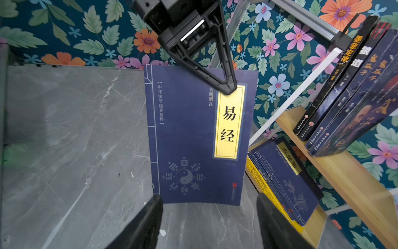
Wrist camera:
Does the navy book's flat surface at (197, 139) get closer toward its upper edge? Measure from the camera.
Yep.
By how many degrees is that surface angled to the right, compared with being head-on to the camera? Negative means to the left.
-3
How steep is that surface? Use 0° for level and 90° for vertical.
64°.
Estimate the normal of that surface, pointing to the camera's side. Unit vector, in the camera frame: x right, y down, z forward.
[-0.04, 0.31, -0.95]
